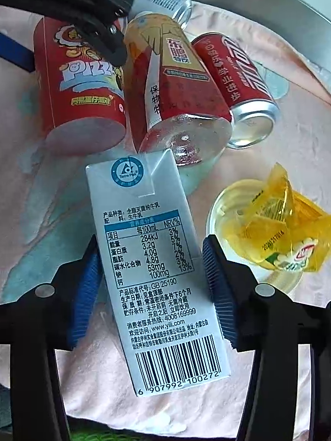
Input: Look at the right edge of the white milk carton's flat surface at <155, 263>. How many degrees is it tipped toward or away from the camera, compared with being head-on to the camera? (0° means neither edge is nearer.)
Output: Away by 4°.
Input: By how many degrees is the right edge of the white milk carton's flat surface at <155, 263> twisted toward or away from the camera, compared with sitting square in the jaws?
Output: Away by 3°.
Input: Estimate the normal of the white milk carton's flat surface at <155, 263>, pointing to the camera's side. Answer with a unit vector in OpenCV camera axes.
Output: x=0.10, y=-0.22, z=-0.97
